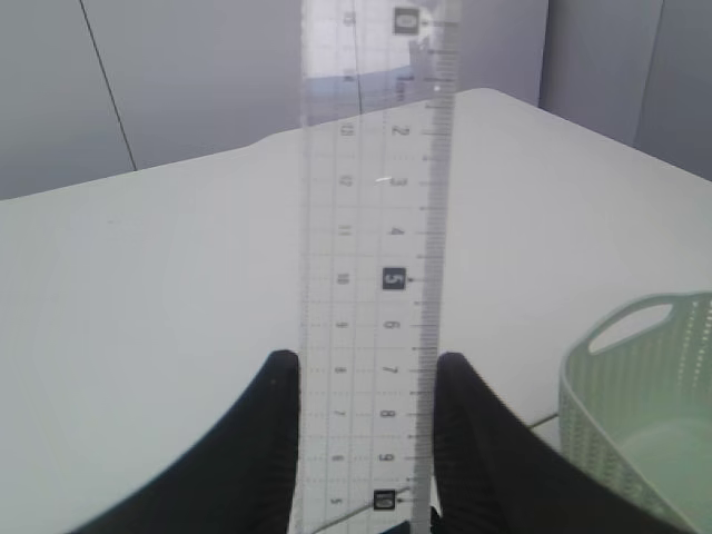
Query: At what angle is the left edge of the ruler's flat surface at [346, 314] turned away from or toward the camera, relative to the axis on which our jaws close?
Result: toward by 3°
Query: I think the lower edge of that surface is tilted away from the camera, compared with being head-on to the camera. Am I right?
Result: yes
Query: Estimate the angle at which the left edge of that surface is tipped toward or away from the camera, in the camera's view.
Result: toward by 2°
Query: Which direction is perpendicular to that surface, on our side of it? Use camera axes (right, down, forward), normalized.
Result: [0.04, 0.21, -0.98]
